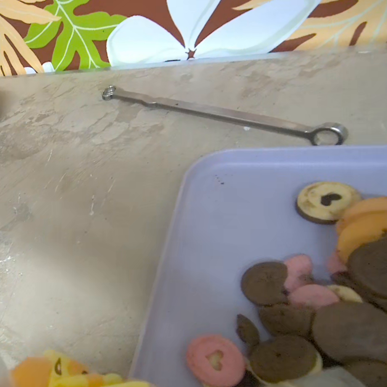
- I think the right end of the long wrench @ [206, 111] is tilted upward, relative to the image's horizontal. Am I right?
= No.
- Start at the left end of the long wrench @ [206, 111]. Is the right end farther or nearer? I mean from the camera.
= Nearer.
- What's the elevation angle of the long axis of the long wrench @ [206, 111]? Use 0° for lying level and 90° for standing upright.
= 0 degrees.
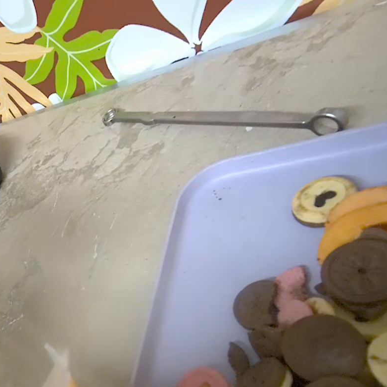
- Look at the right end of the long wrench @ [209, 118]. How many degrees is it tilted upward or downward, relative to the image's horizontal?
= Downward by 1 degree.
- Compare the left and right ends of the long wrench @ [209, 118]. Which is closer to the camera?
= The right end.
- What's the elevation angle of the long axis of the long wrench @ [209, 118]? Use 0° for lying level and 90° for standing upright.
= 0 degrees.
